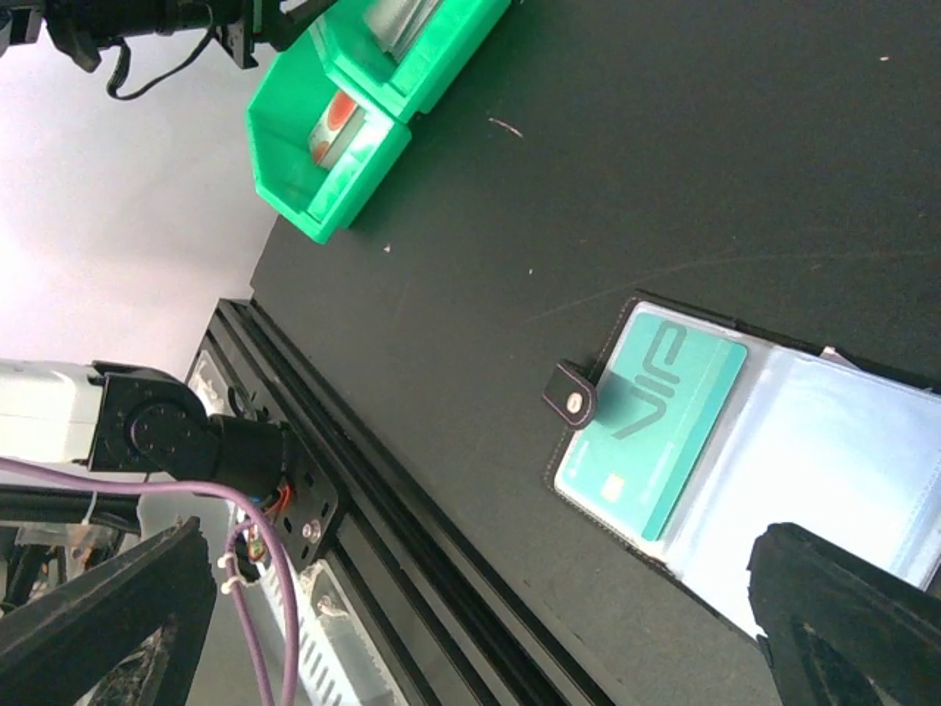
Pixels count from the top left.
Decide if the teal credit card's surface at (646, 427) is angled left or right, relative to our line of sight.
left
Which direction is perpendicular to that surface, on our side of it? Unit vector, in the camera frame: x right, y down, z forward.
(-0.71, -0.26, -0.66)
